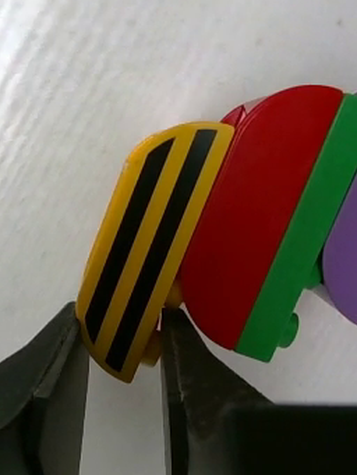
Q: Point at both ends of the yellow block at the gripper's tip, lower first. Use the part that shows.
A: column 93, row 368 and column 196, row 112
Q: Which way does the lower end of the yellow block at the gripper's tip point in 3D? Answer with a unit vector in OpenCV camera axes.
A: [-0.38, 0.92, 0.13]
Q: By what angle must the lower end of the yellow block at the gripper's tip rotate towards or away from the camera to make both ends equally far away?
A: Turn it towards the camera by 10 degrees.
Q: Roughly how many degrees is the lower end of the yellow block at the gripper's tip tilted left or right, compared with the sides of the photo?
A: Left by 22 degrees.
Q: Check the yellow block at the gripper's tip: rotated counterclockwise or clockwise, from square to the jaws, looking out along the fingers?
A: Clockwise.
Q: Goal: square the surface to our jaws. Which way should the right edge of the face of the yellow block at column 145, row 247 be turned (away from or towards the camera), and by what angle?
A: Turn it towards the camera by 1 degree.
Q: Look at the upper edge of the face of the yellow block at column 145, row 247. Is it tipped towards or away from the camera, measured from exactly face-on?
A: Towards.
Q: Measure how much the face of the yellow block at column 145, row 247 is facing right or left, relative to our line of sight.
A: Right by 1 degree.
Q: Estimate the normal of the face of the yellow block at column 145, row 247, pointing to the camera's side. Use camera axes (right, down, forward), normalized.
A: [0.07, 0.16, -0.98]
